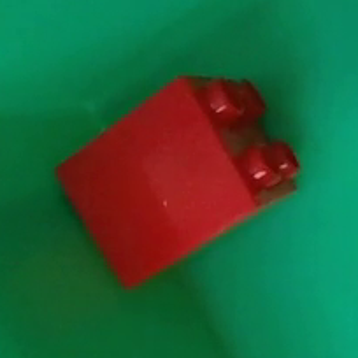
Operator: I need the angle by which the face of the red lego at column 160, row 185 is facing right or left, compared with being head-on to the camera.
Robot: Left by 26°.
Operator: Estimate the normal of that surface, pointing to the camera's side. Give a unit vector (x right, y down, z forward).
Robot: (-0.41, 0.13, -0.90)
